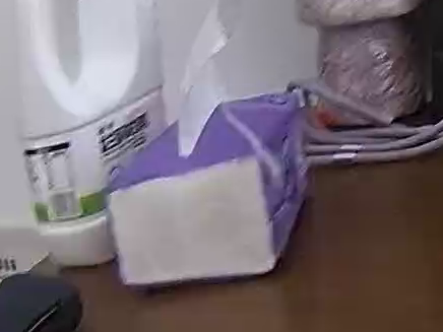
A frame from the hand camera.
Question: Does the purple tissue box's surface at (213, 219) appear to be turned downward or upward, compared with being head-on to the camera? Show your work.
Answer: Normal (right, down, forward): (-0.25, 0.31, -0.92)
Result: down

